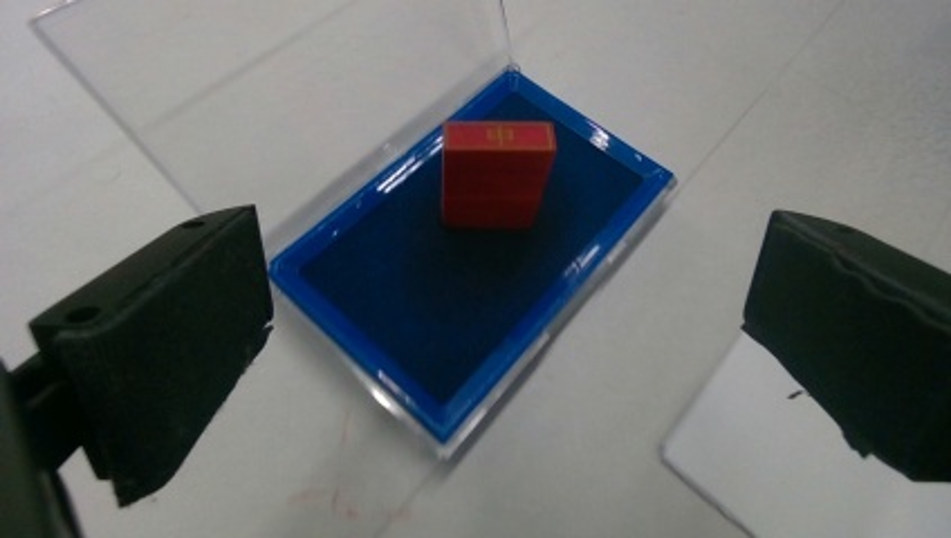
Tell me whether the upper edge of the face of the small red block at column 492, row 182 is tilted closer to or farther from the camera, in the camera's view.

closer to the camera

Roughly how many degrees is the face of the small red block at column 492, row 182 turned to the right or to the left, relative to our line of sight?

3° to the right

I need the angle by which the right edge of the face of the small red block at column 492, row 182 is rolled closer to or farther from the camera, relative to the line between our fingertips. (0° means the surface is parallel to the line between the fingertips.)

1° farther from the camera

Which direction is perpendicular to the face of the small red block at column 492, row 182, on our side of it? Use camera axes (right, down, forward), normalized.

x=0.01, y=0.90, z=-0.44

